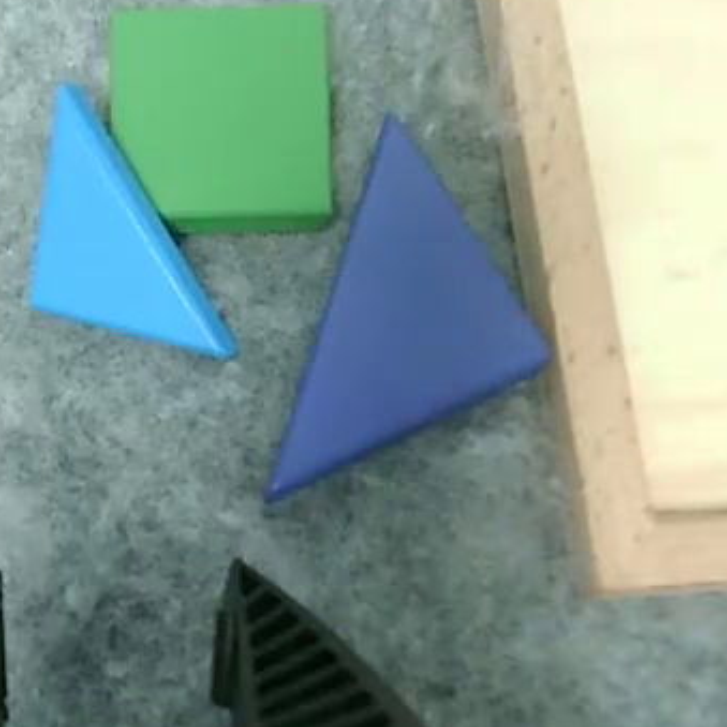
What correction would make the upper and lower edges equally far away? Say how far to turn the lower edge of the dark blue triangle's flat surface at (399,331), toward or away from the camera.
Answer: Turn it 22 degrees away from the camera
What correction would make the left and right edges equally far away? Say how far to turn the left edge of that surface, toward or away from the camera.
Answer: Turn it 12 degrees away from the camera
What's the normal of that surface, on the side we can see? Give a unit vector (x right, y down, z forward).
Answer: [0.16, -0.34, -0.93]
